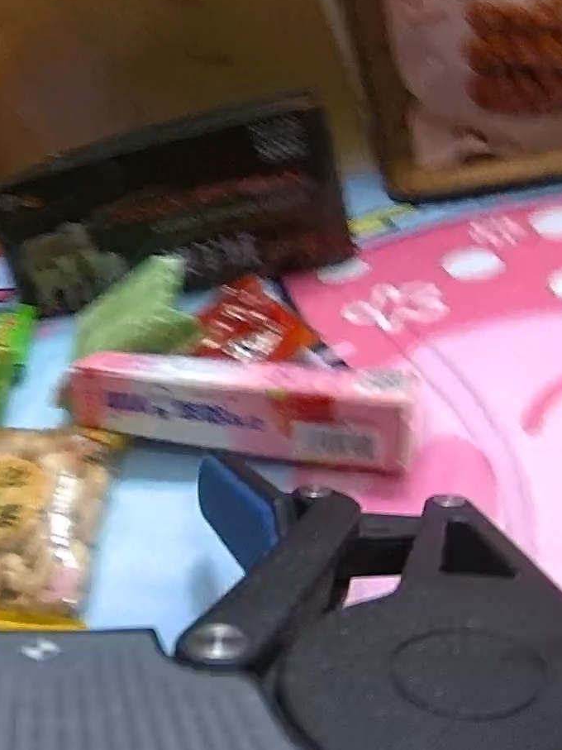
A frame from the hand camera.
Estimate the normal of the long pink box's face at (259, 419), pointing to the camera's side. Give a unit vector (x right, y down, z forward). (-0.34, 0.34, -0.88)
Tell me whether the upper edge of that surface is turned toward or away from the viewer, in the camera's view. Toward.
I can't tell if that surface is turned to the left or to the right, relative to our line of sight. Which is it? Left.
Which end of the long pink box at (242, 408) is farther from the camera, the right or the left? Left.
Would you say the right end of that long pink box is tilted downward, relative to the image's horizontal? Yes.
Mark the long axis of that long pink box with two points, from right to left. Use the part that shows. (413, 432) and (69, 380)
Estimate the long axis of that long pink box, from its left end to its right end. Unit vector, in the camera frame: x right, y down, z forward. (0.94, 0.11, -0.33)
